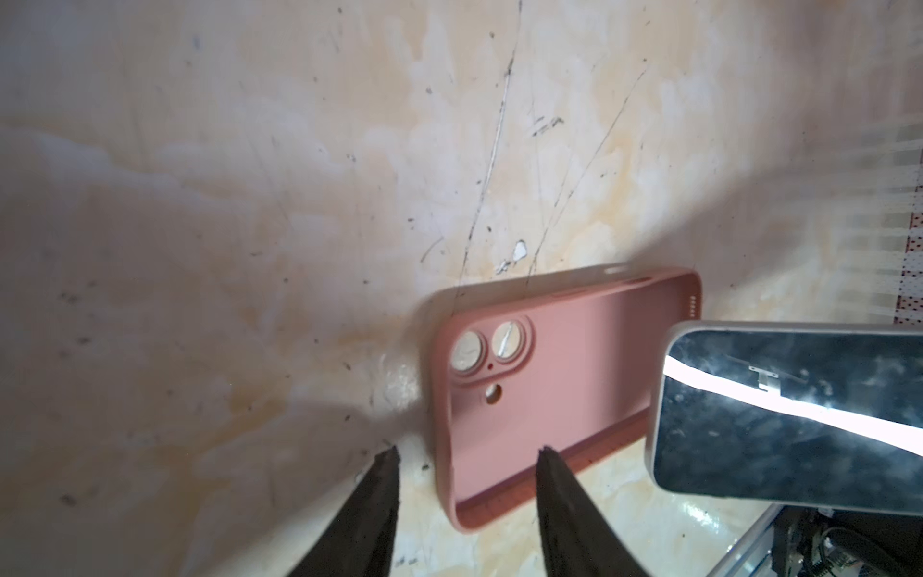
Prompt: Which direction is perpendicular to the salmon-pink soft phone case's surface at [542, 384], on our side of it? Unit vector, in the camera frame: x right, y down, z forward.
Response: [0.46, 0.14, -0.88]

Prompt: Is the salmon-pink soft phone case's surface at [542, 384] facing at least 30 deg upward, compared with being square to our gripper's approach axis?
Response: no

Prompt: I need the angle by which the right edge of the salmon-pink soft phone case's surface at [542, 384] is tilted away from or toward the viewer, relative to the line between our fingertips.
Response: 28 deg away

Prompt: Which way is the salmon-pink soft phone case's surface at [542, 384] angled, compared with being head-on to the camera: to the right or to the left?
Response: right

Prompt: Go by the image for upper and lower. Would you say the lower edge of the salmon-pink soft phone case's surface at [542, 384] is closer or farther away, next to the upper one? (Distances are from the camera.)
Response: farther away

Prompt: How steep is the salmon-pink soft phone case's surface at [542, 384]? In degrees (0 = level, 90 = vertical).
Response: 0 deg

